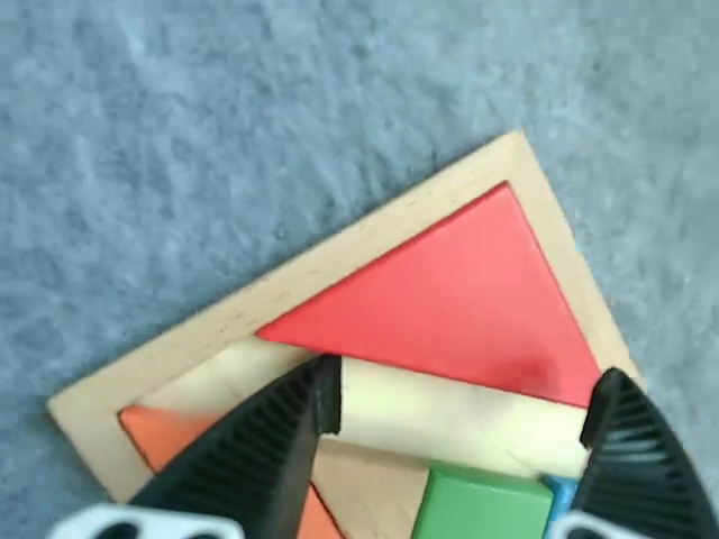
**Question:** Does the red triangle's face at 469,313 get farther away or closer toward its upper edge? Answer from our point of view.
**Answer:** closer

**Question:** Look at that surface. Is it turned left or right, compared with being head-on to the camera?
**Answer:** right

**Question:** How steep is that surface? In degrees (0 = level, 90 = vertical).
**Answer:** 3°

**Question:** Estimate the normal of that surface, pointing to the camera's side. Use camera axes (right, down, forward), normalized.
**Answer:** (0.20, 0.07, -0.98)

